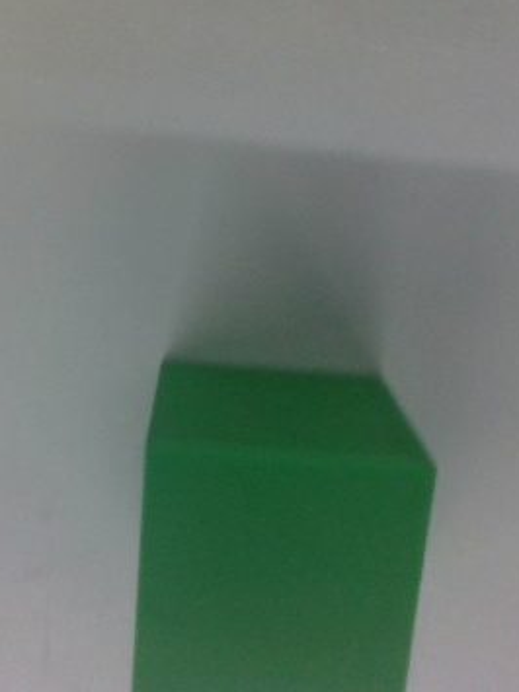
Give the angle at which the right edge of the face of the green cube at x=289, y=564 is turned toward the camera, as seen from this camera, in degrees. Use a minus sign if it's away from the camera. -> -5
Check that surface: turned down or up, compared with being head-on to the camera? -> Down.
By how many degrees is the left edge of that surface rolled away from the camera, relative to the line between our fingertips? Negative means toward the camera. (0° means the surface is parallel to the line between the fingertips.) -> 2
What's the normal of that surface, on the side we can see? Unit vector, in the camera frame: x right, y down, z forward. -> [0.04, 0.24, -0.97]
